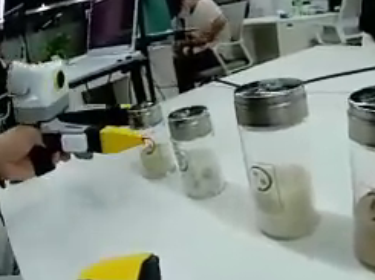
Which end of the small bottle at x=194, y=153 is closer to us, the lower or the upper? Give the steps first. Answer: Ends: upper x=184, y=107; lower x=207, y=198
Axis, lower to upper (right, down, forward): [-0.22, -0.91, -0.34]
Result: Upper
